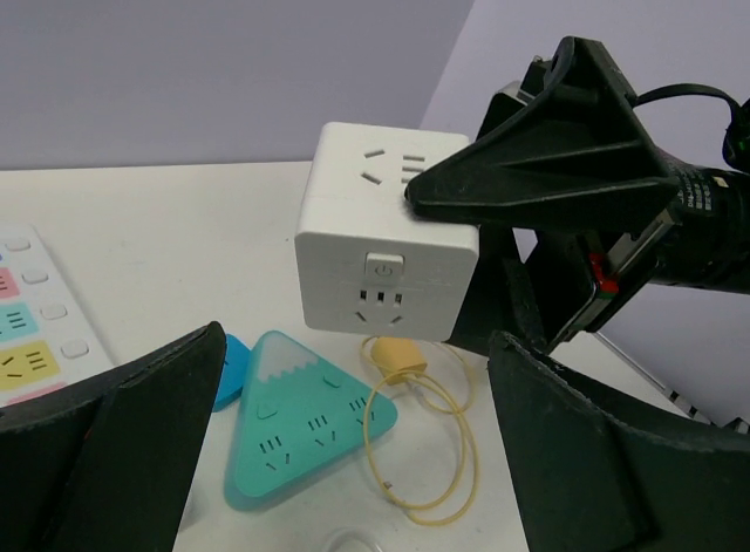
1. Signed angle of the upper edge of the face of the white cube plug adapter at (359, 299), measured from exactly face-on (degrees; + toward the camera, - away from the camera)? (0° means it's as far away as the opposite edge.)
53
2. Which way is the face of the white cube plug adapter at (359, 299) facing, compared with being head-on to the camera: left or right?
left
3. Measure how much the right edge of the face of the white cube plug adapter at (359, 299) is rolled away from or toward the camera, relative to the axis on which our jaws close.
5° toward the camera
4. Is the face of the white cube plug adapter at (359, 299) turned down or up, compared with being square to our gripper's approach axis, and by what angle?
1° down
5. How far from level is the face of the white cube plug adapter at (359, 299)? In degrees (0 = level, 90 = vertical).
76°
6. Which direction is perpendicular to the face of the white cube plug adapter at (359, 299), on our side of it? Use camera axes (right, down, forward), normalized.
(-0.10, 0.76, -0.64)
